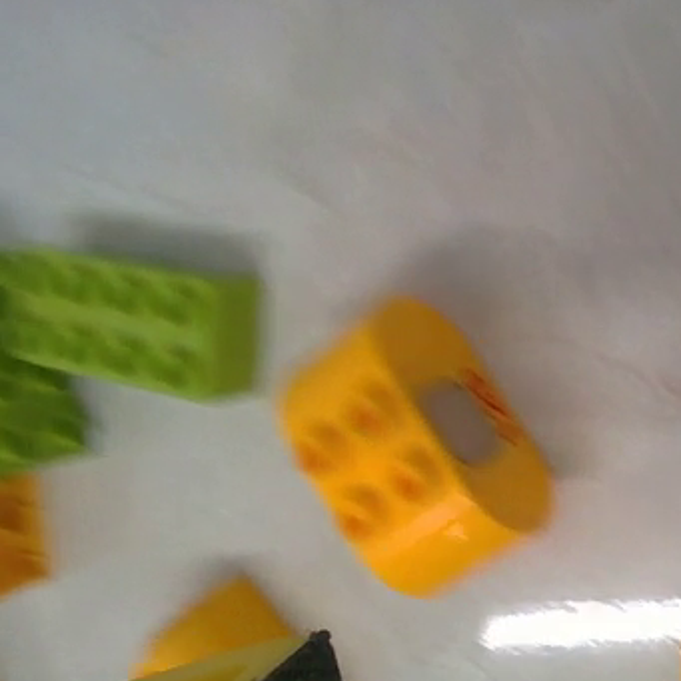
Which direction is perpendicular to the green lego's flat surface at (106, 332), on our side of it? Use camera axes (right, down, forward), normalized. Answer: [-0.57, 0.10, -0.82]
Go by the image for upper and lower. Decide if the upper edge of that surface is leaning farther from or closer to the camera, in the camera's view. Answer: closer
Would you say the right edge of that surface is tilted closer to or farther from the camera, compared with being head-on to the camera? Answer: closer
